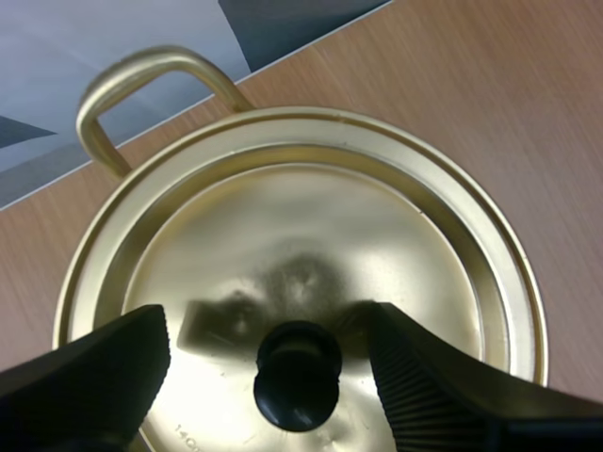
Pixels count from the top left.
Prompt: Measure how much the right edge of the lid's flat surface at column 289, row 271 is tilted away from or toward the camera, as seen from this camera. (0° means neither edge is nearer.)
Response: Toward the camera by 4 deg

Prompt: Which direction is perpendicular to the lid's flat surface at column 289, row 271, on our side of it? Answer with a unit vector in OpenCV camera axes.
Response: (-0.05, -0.06, -1.00)

